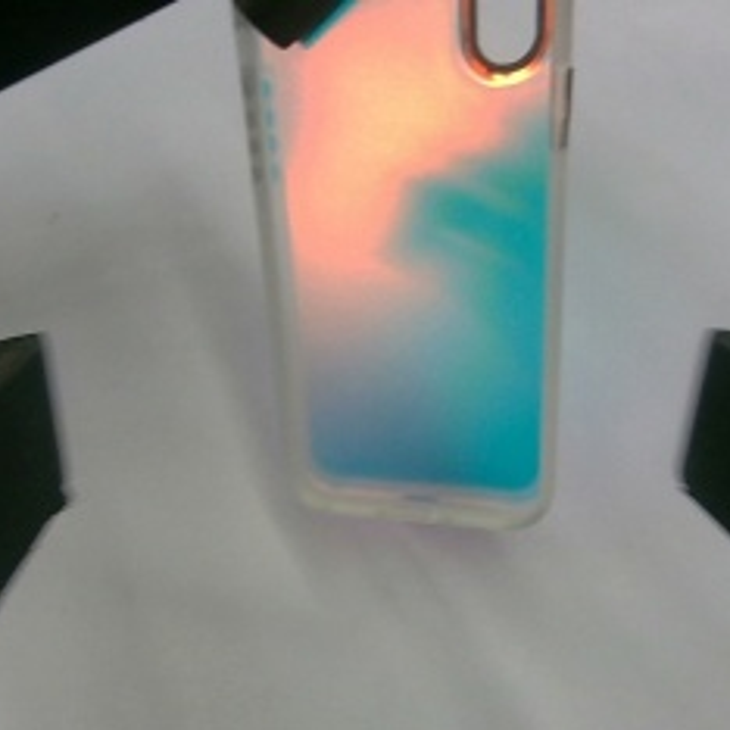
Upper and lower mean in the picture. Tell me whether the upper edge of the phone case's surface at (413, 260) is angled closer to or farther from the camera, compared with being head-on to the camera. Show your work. Normal (right, down, forward): (-0.22, 0.39, -0.90)
Result: closer to the camera
